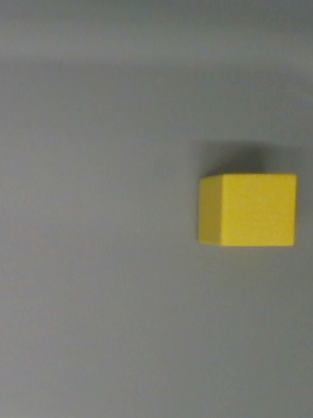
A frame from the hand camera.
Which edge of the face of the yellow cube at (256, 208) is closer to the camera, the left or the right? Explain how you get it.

Normal (right, down, forward): [0.26, -0.01, -0.97]
Result: Left.

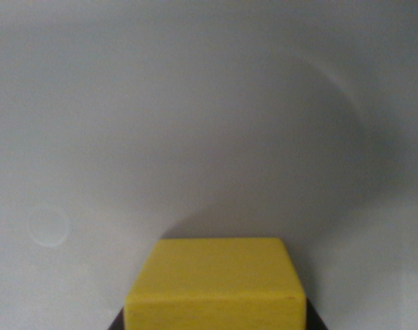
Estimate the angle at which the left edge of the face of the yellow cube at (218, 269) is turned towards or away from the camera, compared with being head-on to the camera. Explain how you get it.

Normal (right, down, forward): [-0.02, -0.99, -0.14]
Result: Away by 2°.

